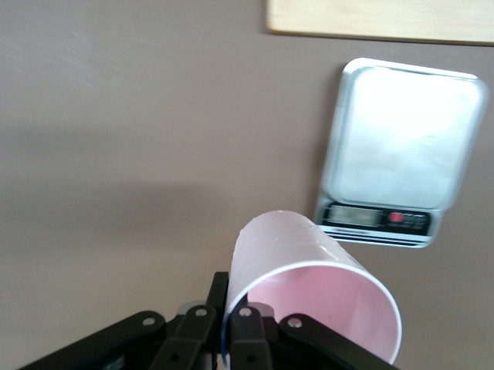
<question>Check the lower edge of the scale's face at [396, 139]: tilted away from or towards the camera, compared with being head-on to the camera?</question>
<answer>Away.</answer>
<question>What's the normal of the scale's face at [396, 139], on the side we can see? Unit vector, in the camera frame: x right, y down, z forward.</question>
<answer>(0.02, 0.28, -0.96)</answer>
